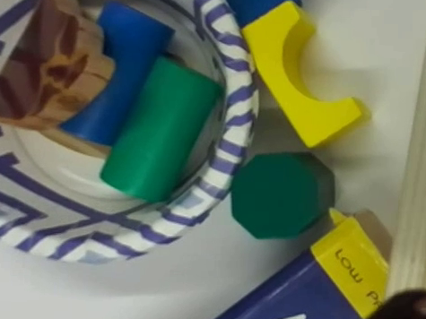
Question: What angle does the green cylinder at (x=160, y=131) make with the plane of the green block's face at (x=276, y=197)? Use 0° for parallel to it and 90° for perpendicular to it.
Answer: 4 deg

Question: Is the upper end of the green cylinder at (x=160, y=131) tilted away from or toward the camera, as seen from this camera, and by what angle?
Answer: 7 deg toward

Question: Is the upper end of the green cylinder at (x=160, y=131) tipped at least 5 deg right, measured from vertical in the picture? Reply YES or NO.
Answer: YES

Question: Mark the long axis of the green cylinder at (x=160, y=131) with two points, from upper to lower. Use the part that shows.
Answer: (x=191, y=69) and (x=129, y=195)

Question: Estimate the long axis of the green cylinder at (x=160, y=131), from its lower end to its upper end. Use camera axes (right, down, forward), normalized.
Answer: x=0.41, y=-0.90, z=-0.12

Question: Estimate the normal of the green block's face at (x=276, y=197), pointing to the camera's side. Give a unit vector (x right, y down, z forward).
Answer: x=-0.37, y=0.03, z=-0.93

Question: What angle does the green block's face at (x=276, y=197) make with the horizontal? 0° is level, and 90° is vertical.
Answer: 2 deg

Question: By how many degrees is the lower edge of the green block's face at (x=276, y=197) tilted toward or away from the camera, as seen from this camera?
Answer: 5 deg away

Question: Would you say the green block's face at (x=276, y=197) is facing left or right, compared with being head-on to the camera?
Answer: Left

